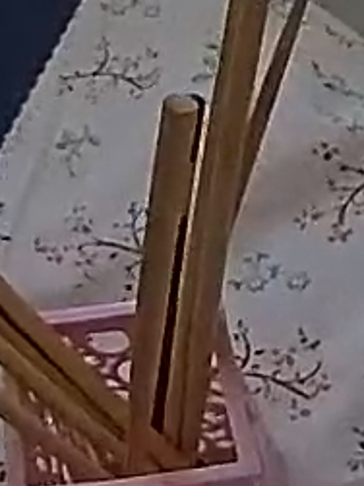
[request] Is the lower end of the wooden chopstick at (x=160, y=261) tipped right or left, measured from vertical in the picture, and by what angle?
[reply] left by 8°
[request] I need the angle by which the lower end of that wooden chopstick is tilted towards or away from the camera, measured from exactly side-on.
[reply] away by 40°
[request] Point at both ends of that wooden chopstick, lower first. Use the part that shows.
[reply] (x=139, y=429) and (x=185, y=92)
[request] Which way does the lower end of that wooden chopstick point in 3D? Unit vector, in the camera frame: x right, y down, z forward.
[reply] [-0.14, 0.78, 0.61]
